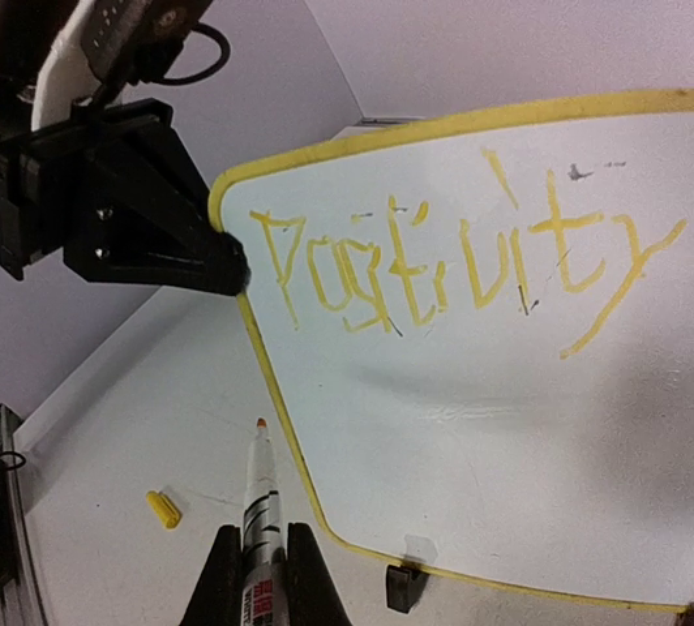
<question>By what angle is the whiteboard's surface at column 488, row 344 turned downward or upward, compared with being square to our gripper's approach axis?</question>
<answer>Down by 7 deg.</answer>
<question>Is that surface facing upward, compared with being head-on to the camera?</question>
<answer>No.</answer>
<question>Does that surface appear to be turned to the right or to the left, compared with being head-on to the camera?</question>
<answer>Left.</answer>
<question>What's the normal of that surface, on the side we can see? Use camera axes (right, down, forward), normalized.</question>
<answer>[-0.42, 0.46, -0.78]</answer>
